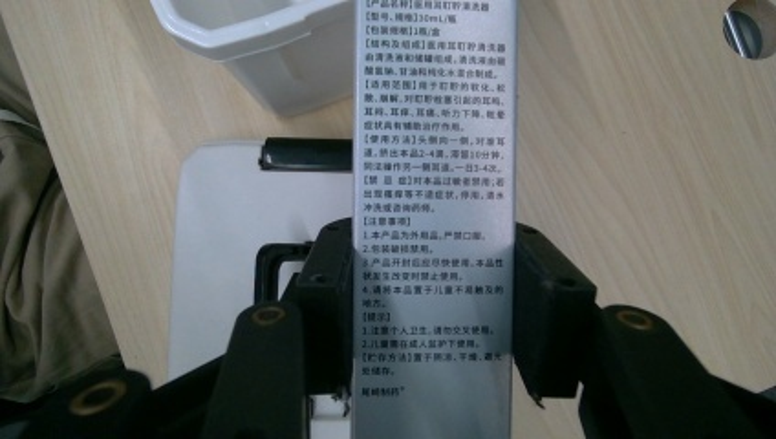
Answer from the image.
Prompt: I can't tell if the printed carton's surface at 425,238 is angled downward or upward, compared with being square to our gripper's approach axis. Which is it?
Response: upward

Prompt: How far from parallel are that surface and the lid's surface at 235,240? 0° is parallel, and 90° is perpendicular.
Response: 1°

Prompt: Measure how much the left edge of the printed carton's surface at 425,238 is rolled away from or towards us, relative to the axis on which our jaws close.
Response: 3° towards us

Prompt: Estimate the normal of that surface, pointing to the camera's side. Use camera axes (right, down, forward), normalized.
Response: [0.06, -0.03, -1.00]

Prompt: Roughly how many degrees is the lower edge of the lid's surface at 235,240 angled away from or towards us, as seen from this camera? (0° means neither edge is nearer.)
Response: 0°

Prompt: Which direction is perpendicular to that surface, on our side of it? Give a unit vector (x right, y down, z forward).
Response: [0.06, -0.04, -1.00]

